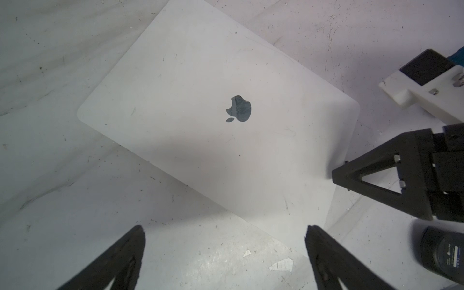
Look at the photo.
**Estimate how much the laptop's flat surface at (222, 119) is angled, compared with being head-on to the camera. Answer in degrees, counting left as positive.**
-7

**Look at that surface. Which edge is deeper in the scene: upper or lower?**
the upper edge

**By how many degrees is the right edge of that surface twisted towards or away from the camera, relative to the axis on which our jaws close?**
9 deg away from the camera

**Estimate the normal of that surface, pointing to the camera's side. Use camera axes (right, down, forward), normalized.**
x=0.18, y=-0.21, z=-0.96

